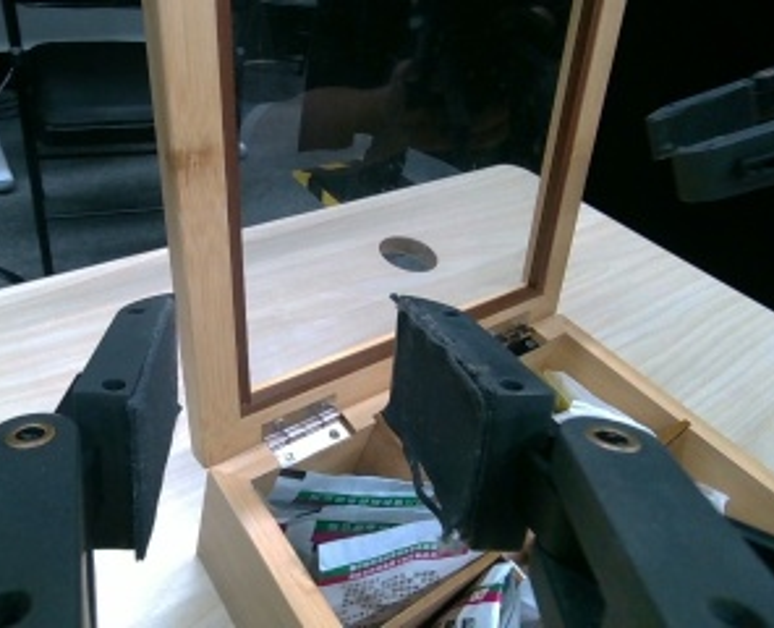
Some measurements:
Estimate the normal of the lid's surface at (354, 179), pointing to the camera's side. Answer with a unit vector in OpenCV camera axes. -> (0.72, 0.37, -0.59)
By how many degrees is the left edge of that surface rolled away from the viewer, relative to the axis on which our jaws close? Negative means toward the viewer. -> -33
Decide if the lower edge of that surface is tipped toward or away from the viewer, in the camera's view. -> away from the viewer
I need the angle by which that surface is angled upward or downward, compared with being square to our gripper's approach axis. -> 8 deg downward
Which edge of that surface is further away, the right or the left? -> the right edge
